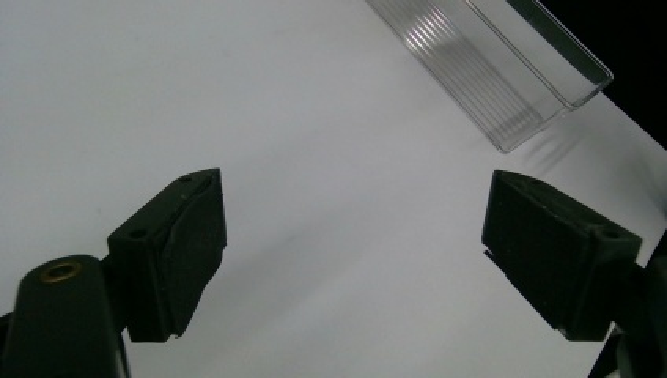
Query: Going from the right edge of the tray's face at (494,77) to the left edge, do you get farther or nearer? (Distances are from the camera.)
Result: farther
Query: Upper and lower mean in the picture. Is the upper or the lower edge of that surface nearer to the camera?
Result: upper
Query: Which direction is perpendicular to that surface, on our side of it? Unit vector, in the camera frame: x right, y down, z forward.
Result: x=-0.86, y=0.44, z=-0.27
